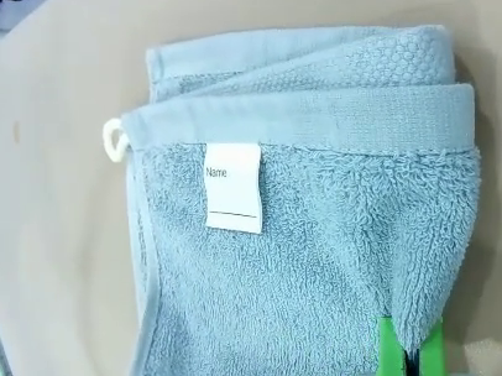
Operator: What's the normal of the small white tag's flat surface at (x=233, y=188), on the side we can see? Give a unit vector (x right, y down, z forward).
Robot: [-0.65, 0.12, -0.75]
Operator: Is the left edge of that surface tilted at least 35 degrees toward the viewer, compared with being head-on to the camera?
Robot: no
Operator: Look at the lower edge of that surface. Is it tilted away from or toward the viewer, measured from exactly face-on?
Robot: away
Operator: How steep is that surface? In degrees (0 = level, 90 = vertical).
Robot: 2 degrees
